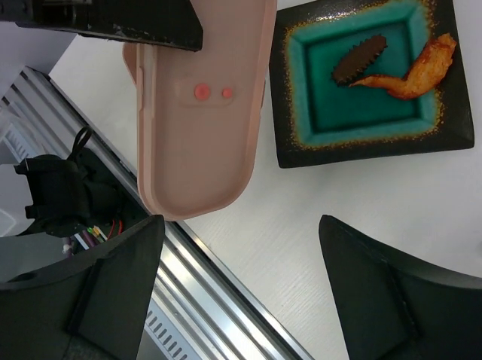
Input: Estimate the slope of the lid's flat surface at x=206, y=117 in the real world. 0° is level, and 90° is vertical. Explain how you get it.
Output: Normal (right, down, forward): [0.69, 0.33, -0.65]
Up: [-0.29, -0.09, -0.95]
Result: 67 degrees
